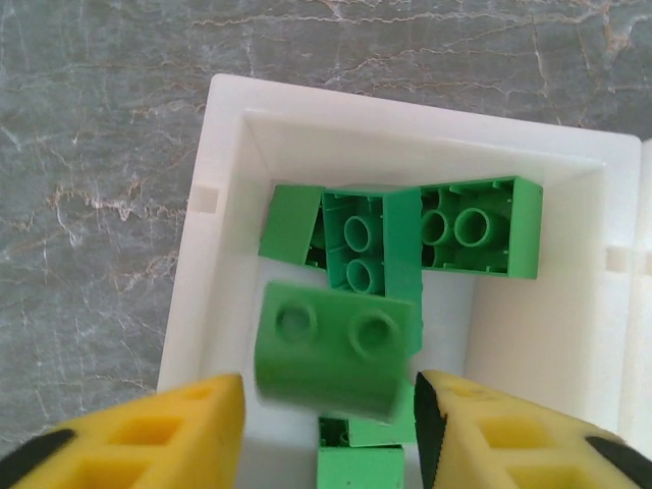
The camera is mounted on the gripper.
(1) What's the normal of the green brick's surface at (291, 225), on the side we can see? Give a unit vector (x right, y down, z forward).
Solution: [-0.54, -0.09, -0.84]
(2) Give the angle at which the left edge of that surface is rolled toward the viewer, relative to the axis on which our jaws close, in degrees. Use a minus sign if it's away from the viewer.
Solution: -32
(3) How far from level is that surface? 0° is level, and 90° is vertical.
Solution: 35°
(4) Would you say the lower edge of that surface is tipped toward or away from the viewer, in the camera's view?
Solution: toward the viewer
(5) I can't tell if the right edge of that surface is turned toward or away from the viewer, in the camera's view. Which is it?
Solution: toward the viewer
